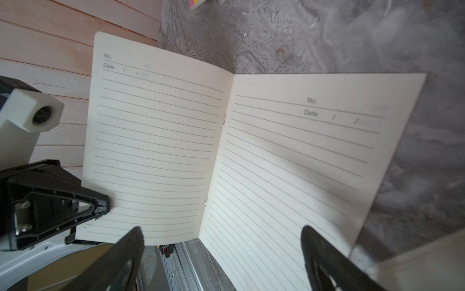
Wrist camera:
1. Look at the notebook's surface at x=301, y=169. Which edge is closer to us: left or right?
The right edge.
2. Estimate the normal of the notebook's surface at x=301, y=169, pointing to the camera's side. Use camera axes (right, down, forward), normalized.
(-0.75, 0.01, -0.66)
